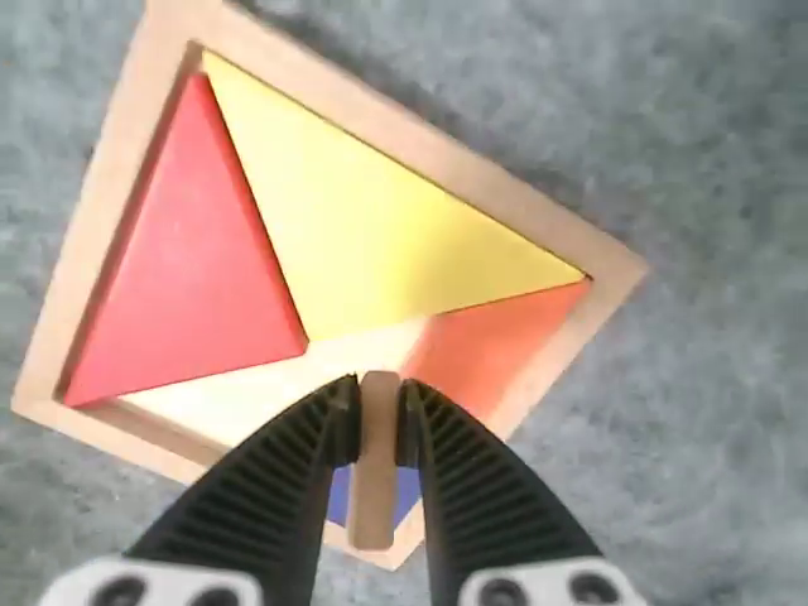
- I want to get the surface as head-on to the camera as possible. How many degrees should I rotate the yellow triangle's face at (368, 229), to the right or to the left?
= Turn it to the right by 7 degrees.
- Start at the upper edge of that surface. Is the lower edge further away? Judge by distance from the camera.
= Yep.
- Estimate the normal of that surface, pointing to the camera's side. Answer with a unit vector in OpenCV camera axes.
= [-0.06, 0.43, -0.90]
